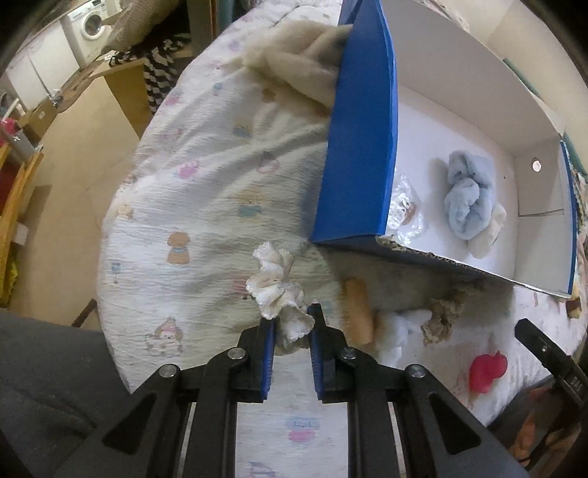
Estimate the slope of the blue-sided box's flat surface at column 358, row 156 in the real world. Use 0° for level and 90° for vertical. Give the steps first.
Normal (right, down, forward): [-0.97, -0.21, -0.14]
Up: [0.19, -0.32, -0.93]
Result: 89 deg

